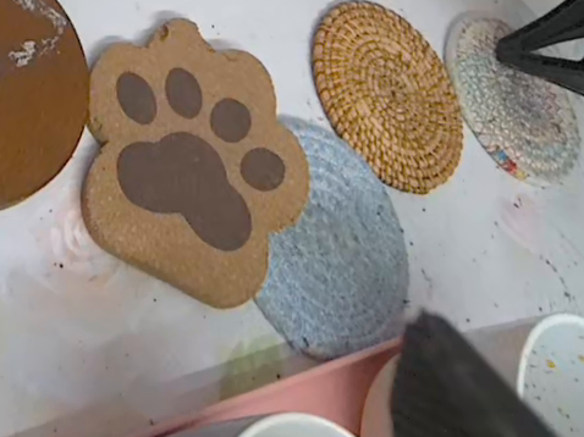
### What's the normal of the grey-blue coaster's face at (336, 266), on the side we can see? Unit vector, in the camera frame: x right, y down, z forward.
x=0.62, y=-0.24, z=-0.75

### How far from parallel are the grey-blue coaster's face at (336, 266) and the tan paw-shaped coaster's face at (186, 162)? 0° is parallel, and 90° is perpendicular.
6 degrees.

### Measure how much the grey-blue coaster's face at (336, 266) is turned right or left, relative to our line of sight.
42 degrees right.

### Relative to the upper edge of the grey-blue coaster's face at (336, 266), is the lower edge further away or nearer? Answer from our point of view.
Nearer.

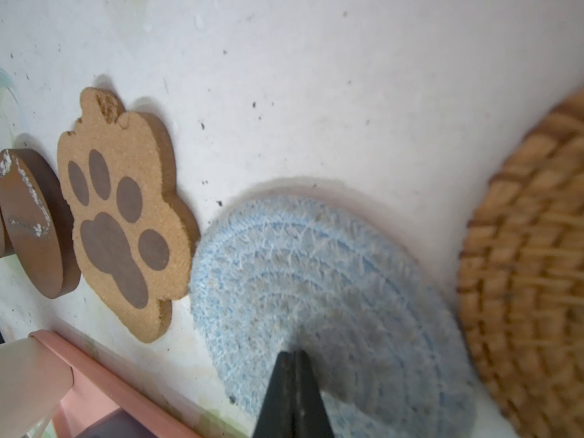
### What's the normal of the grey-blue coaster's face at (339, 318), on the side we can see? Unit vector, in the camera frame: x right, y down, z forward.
x=-0.48, y=0.25, z=-0.84

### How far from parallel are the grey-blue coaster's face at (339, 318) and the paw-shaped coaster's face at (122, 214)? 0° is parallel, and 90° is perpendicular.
2 degrees.

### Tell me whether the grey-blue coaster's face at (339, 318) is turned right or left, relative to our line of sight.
Left.

